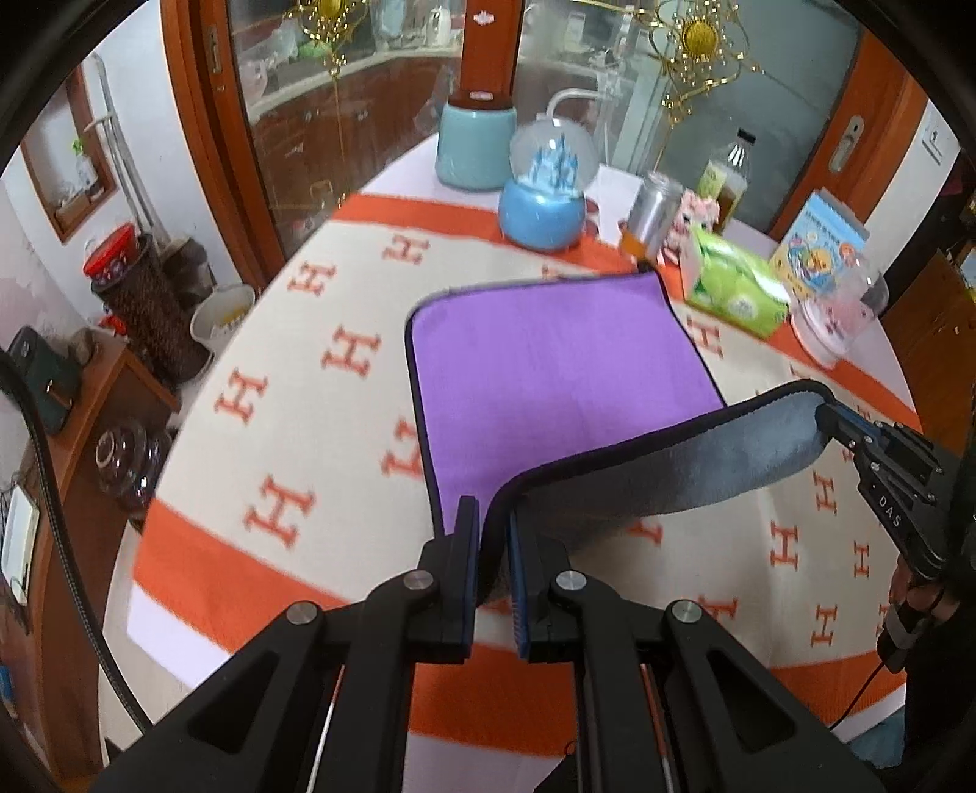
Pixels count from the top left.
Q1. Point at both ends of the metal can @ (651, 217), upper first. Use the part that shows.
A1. (666, 176) and (635, 259)

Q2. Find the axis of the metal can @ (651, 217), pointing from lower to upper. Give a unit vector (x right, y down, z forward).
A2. x=0.11, y=-0.62, z=-0.78

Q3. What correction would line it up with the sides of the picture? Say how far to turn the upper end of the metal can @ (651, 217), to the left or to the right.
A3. turn it left by 21 degrees

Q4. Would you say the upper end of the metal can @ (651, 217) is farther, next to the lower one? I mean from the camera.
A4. nope

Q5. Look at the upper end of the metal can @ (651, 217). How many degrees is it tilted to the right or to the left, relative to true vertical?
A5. left by 3 degrees

